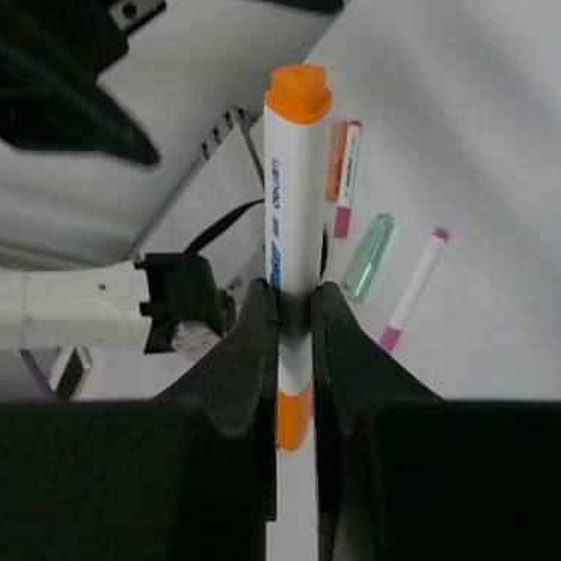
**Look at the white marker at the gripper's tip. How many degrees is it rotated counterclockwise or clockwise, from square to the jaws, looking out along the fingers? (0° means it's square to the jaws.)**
1 degree CW

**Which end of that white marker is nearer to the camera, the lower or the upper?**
upper

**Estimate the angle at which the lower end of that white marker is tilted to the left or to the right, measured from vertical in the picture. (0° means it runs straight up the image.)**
1 degree left

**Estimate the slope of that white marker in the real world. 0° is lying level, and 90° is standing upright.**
35 degrees

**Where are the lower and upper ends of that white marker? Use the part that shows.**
<294, 450> and <299, 65>

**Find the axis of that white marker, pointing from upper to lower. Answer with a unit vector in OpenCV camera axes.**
x=0.01, y=0.72, z=0.70

